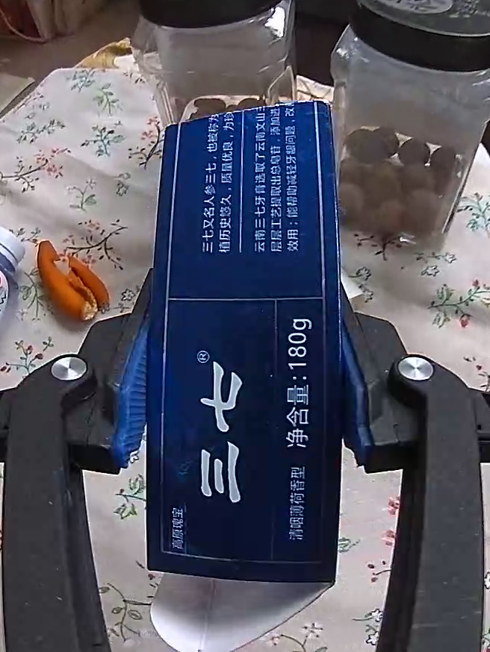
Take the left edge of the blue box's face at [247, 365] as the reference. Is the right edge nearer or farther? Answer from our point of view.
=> Nearer
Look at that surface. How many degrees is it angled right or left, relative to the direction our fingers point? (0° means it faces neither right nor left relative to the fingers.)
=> Left by 15 degrees
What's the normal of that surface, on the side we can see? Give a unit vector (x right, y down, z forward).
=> (-0.20, -0.08, -0.98)
